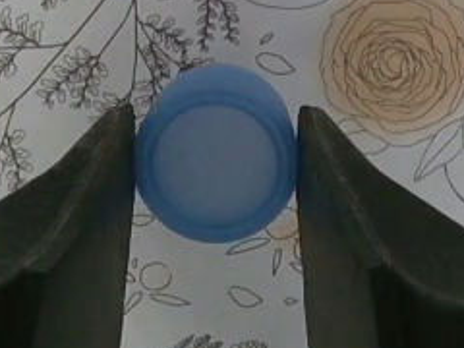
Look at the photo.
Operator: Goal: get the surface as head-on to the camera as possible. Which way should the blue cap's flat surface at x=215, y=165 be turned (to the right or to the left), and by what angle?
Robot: turn it left by 3 degrees
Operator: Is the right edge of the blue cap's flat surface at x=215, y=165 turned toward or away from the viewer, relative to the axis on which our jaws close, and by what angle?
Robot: away by 4 degrees
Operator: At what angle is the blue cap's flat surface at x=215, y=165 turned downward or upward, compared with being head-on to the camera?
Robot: down by 6 degrees
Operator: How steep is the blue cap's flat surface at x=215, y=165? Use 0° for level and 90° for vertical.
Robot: 11 degrees
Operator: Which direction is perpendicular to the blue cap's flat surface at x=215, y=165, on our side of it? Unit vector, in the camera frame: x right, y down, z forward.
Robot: x=0.07, y=0.11, z=-0.99
